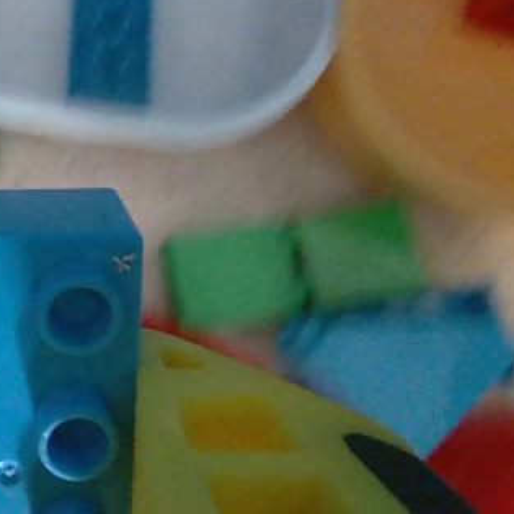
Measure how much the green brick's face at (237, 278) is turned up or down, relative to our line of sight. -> up by 2°
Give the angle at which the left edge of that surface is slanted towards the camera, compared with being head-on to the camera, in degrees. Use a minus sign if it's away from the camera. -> 11
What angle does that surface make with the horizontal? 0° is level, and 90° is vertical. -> 2°
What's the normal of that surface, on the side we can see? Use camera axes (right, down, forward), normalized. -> x=0.21, y=-0.06, z=-0.98
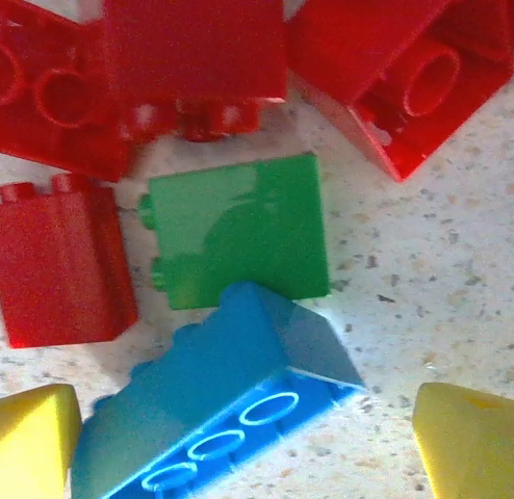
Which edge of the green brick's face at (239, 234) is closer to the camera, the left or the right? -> the right edge
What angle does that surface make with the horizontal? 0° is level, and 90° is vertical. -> 1°
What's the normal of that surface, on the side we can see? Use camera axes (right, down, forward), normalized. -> x=-0.15, y=0.18, z=-0.97
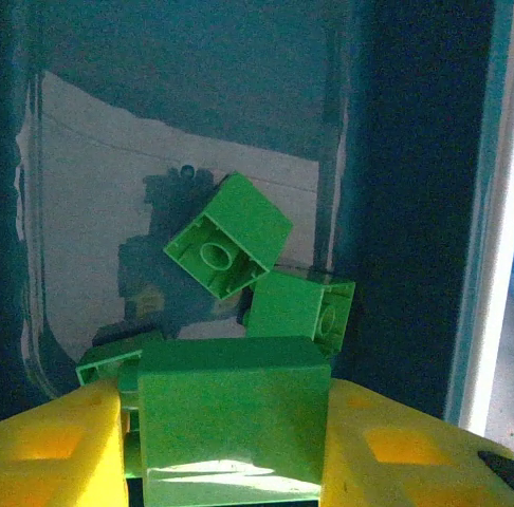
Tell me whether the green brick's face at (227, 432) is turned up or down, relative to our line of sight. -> down
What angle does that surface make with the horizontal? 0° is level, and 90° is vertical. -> 3°
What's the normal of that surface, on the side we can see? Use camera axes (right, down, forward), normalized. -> x=0.13, y=0.12, z=-0.98
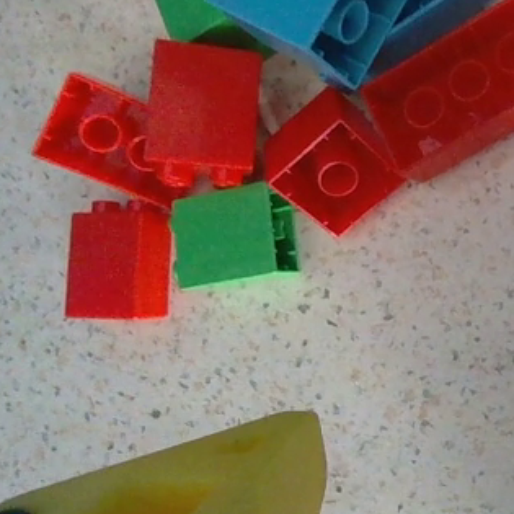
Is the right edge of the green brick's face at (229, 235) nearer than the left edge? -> yep
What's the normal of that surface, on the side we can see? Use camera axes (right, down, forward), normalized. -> x=-0.58, y=-0.02, z=-0.81
